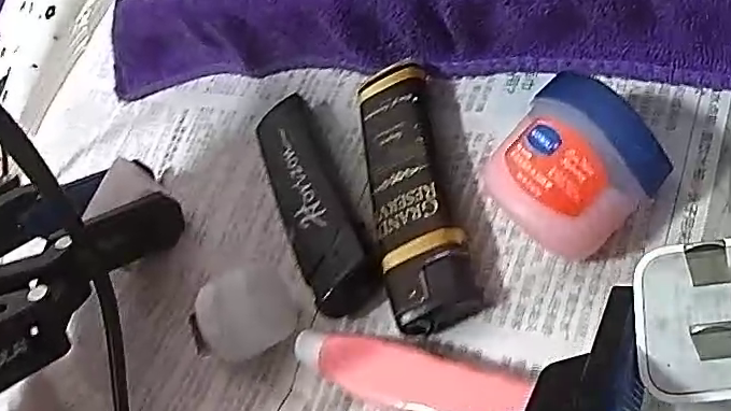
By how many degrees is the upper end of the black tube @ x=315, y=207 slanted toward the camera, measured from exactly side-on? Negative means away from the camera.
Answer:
-47
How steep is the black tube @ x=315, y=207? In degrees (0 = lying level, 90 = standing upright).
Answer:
0 deg
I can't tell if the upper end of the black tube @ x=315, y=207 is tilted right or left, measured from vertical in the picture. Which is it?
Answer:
left
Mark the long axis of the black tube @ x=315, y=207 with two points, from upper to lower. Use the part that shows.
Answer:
x=276, y=99 and x=360, y=312
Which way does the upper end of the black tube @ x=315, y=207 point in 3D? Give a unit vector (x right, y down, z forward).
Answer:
(-0.32, -0.64, 0.70)
